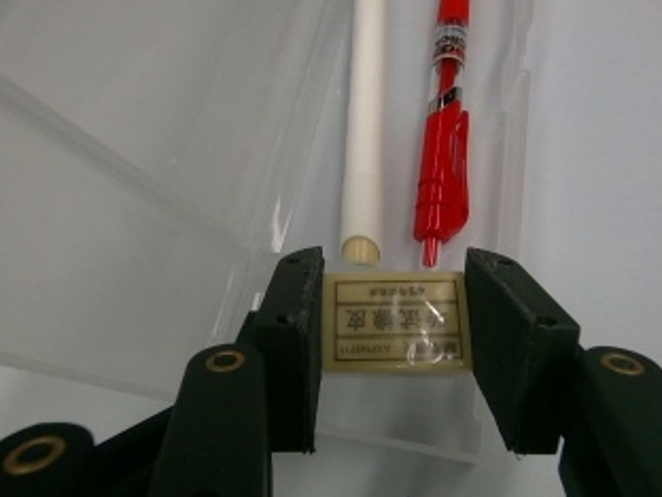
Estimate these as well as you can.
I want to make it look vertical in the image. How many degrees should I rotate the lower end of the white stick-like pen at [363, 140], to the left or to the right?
Turn it 2 degrees to the right.
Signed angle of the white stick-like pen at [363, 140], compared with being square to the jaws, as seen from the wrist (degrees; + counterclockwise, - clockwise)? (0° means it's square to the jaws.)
-3
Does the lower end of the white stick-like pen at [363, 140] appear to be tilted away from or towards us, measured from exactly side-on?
Towards us.
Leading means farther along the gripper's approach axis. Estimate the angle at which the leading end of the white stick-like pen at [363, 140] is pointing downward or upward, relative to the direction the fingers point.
48 degrees upward.
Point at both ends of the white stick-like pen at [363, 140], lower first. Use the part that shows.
[359, 263] and [369, 0]
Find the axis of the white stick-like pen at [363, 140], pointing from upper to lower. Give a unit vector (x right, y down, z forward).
x=-0.06, y=0.91, z=-0.42
